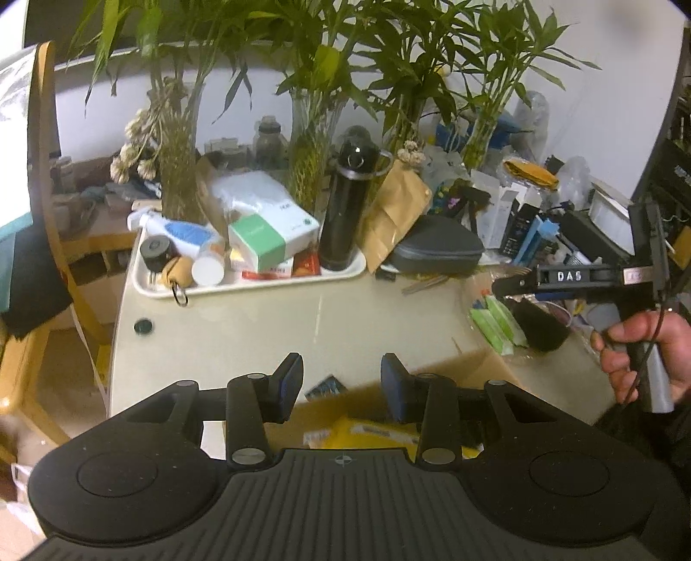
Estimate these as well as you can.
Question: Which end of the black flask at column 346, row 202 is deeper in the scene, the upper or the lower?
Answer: Lower

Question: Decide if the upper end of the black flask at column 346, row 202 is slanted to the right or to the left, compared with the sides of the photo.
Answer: Right

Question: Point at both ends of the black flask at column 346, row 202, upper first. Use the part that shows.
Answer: column 366, row 136 and column 327, row 269

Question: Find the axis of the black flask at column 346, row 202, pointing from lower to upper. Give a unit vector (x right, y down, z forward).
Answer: x=0.25, y=-0.73, z=-0.63

